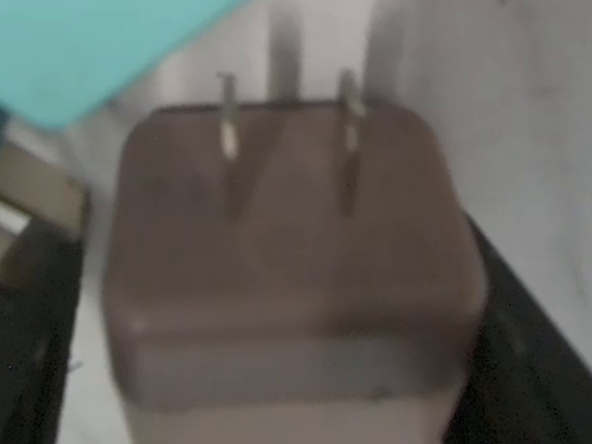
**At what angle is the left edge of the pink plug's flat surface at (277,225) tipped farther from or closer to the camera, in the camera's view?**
2° closer

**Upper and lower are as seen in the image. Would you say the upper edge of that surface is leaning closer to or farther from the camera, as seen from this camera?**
farther

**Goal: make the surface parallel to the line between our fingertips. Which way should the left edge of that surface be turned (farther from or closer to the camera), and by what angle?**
0°

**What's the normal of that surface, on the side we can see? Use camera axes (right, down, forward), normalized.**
x=0.05, y=-0.50, z=-0.87

